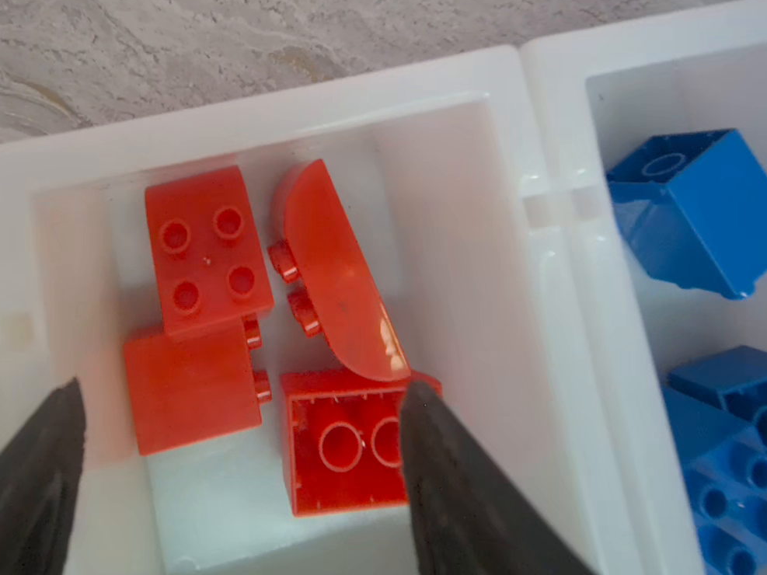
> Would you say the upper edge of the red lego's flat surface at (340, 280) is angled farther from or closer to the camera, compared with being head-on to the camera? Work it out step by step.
Normal (right, down, forward): x=0.33, y=0.16, z=-0.93
Result: closer
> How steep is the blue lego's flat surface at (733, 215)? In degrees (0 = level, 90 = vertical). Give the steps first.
Normal (right, down, forward): x=0.30, y=0.17, z=-0.94
Up: x=0.31, y=0.15, z=-0.94
Result: 1 deg
